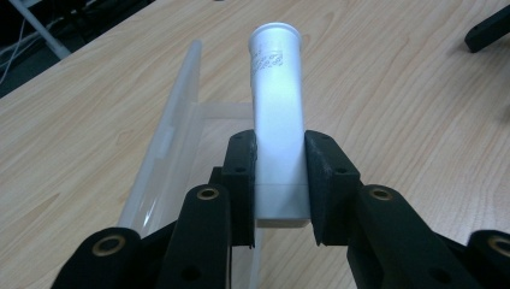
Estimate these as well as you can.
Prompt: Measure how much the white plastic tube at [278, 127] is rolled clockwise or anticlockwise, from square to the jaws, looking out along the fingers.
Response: 1° anticlockwise.

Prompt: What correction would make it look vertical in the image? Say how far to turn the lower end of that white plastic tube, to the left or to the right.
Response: Turn it 3° left.

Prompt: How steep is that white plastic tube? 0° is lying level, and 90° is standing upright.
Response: 13°.

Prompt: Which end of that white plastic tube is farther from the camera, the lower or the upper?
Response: Upper.

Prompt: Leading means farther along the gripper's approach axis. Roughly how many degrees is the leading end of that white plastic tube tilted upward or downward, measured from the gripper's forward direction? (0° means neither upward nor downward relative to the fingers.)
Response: 53° up.

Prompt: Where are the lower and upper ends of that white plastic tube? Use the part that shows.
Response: [283, 227] and [272, 23]

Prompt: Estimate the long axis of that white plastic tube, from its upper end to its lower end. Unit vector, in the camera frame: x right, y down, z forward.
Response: [0.02, 0.94, -0.34]

